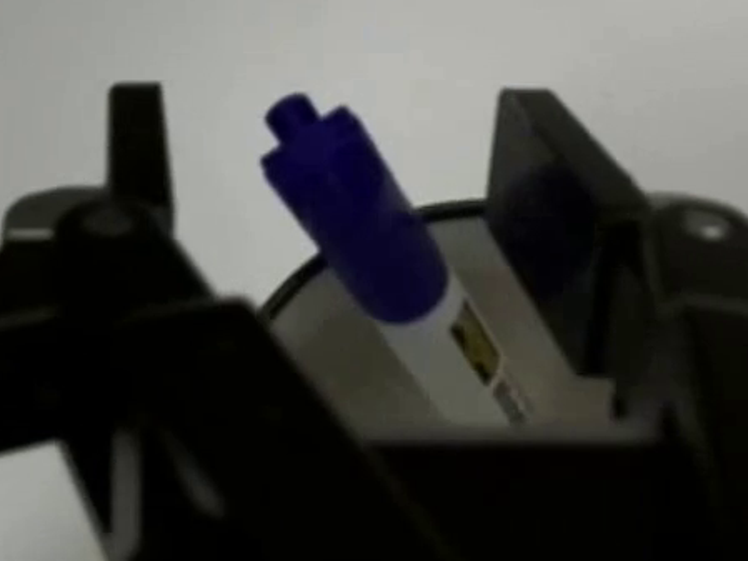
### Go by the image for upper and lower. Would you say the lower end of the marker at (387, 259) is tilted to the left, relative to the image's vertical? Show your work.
Ends: lower (505, 433); upper (279, 101)
Result: no

